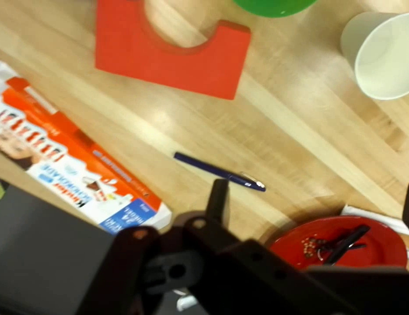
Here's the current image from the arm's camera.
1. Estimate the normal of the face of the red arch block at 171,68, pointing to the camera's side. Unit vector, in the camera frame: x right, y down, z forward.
x=-0.14, y=0.55, z=-0.82
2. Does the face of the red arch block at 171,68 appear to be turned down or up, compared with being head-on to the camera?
Down
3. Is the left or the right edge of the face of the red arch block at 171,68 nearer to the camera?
Right
